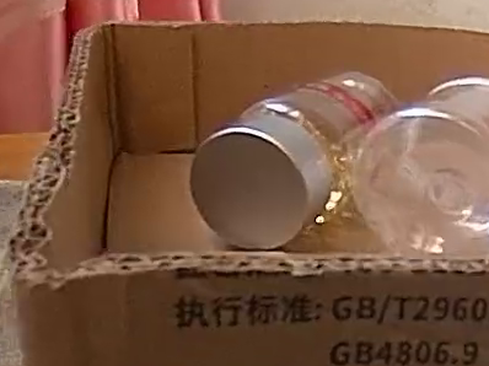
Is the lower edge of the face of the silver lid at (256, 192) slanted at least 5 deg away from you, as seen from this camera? Yes
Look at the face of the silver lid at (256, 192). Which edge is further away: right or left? The left edge
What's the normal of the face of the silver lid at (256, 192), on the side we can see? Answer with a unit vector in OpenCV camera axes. x=-0.45, y=0.25, z=-0.86
